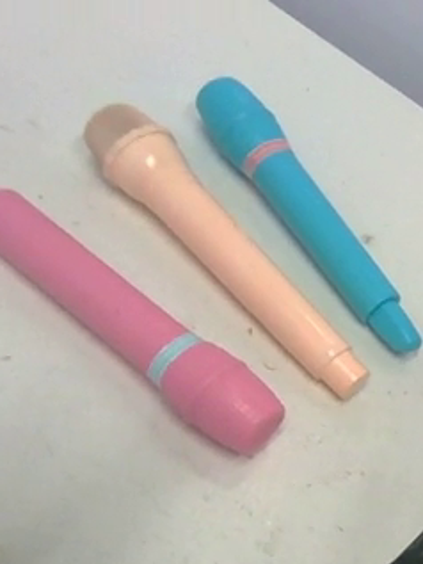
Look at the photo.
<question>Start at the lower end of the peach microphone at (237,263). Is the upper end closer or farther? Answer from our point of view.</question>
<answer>farther</answer>
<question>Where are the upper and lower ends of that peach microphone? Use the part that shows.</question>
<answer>(93,115) and (358,388)</answer>
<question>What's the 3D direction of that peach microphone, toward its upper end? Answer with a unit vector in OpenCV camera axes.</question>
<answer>[-0.63, -0.70, 0.35]</answer>
